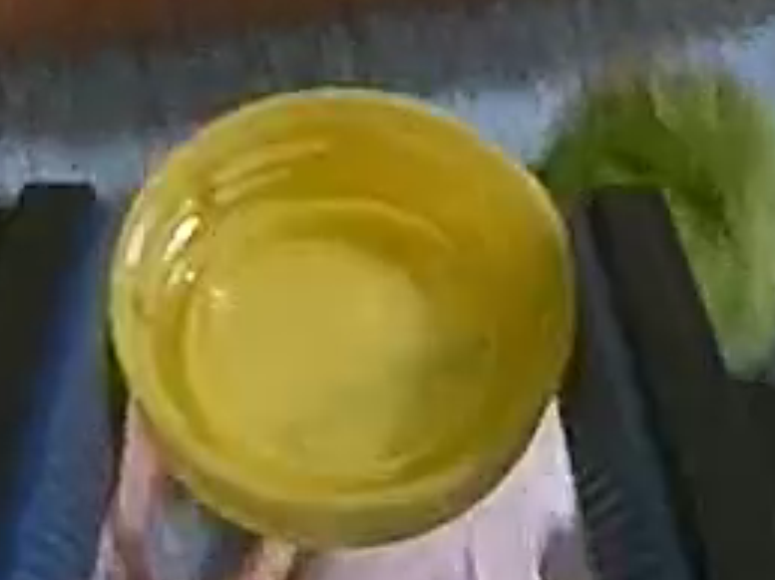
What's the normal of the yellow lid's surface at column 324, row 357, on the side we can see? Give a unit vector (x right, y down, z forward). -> (0.18, -0.33, -0.93)
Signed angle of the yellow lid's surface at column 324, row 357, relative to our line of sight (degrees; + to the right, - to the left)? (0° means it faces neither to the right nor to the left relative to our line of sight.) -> 9
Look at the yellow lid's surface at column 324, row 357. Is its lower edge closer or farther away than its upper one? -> Closer
